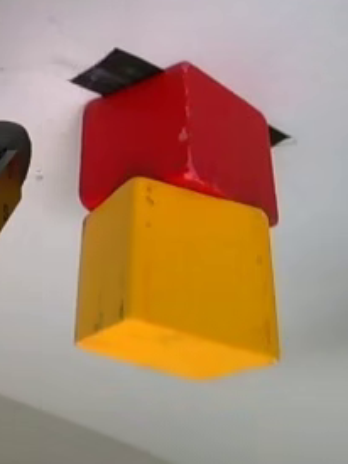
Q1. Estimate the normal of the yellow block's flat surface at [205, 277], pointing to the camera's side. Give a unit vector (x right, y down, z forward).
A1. (0.46, -0.33, -0.82)

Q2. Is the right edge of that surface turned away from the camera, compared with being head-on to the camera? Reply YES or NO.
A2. YES

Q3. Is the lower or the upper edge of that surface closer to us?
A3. the lower edge

